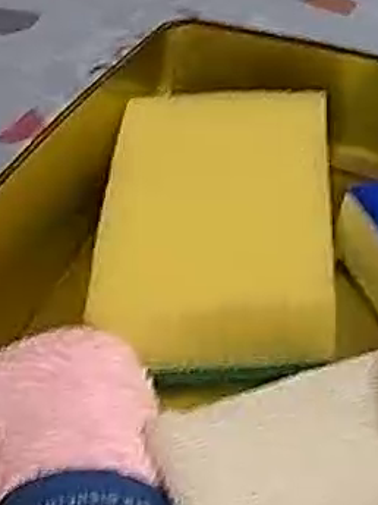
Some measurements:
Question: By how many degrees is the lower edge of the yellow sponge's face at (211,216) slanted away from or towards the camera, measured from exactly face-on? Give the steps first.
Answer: Normal (right, down, forward): [-0.06, -0.69, -0.72]
Result: Towards the camera by 46°.

